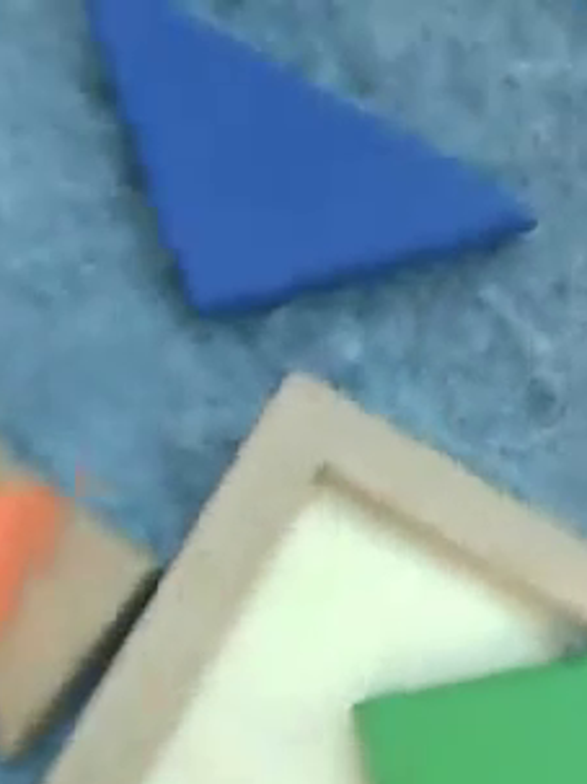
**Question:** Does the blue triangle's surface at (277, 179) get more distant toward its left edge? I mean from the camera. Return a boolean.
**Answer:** True

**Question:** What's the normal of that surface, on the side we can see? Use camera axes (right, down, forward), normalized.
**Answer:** [-0.27, -0.06, -0.96]

